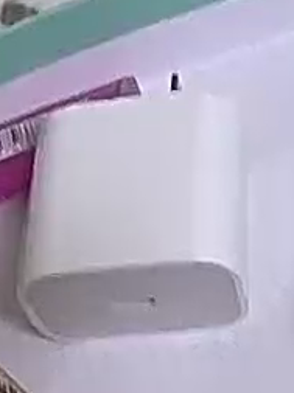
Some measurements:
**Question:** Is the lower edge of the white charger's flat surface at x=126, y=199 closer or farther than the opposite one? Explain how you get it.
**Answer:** Normal (right, down, forward): x=-0.20, y=-0.57, z=-0.80
Result: Closer

